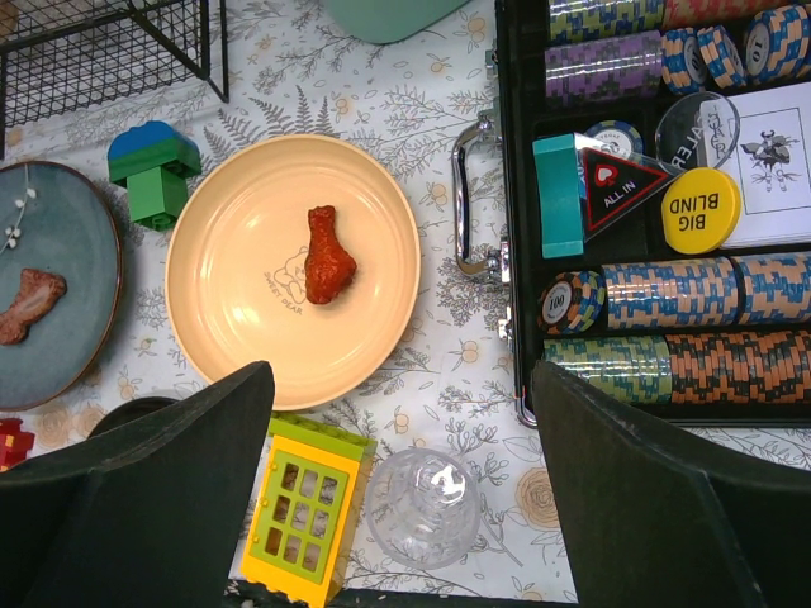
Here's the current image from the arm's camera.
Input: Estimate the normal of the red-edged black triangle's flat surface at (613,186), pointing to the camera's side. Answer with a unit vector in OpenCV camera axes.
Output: [-0.37, 0.02, -0.93]
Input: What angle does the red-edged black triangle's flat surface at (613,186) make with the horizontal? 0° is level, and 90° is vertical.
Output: 12 degrees
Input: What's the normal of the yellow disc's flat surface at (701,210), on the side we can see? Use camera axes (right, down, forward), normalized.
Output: [-0.90, -0.03, -0.44]
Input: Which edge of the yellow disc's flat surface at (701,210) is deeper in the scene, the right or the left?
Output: the left edge
